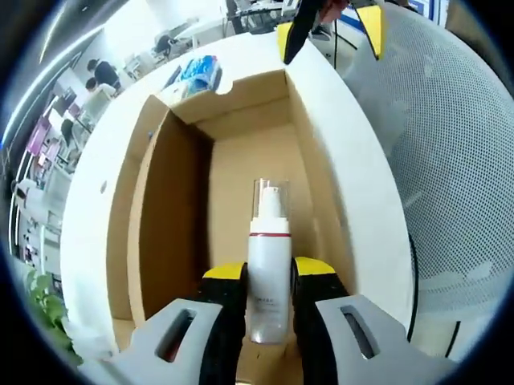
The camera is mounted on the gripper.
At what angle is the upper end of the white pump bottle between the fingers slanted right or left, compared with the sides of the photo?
right by 1 degree
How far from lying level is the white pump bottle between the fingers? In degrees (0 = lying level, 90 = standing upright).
3 degrees
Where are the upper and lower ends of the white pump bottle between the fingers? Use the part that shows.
(269, 178) and (267, 344)
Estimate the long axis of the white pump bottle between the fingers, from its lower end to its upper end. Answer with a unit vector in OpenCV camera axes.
[0.03, -0.91, 0.41]
